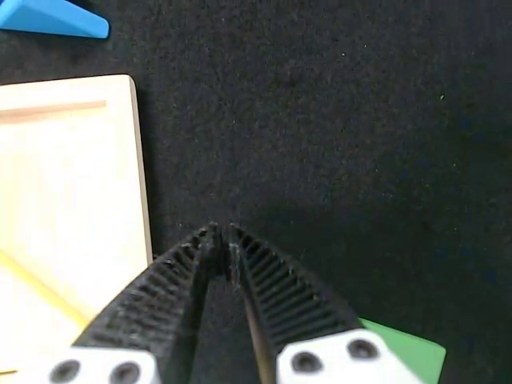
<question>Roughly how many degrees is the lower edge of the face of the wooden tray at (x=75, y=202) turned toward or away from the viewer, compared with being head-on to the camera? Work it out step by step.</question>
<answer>Normal (right, down, forward): x=0.04, y=-0.09, z=-0.99
Result: toward by 4 degrees</answer>
